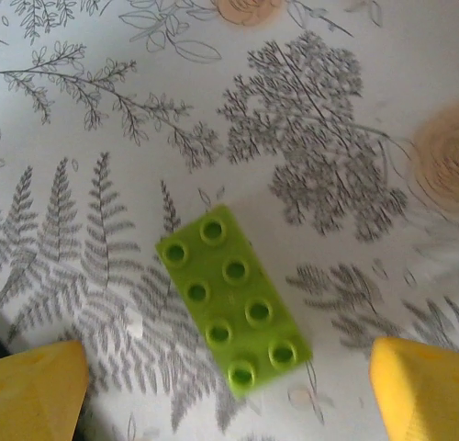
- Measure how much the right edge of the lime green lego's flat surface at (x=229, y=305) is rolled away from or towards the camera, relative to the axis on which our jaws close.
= 9° towards the camera.
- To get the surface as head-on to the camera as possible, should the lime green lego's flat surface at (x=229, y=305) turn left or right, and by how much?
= Turn it 9° right.
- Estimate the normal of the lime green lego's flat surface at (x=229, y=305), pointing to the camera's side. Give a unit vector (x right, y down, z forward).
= [-0.15, -0.11, -0.98]
